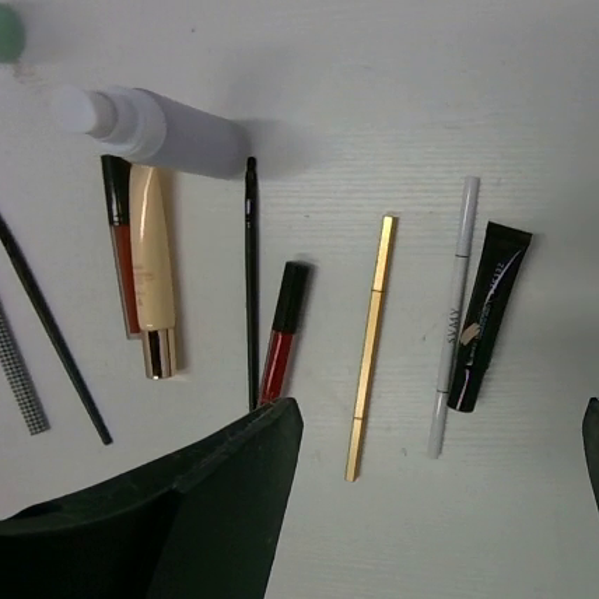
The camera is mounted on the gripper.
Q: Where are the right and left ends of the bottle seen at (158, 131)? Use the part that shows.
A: (247, 155) and (52, 103)
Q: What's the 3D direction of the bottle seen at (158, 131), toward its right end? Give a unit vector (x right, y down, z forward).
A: [0.46, -0.10, 0.88]
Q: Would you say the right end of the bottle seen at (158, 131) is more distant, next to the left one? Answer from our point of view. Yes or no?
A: yes
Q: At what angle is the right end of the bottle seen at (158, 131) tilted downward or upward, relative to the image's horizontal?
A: downward by 15 degrees
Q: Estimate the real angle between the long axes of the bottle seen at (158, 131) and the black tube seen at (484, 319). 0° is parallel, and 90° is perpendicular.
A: 89 degrees
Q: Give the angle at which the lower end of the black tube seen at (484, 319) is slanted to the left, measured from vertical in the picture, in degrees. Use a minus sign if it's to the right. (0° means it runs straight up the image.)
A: 15
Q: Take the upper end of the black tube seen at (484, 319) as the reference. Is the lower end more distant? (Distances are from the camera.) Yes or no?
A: yes
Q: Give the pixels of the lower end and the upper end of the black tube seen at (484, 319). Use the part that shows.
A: (460, 411) and (508, 226)
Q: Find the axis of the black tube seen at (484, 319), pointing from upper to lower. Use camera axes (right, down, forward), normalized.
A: [-0.19, 0.96, 0.19]
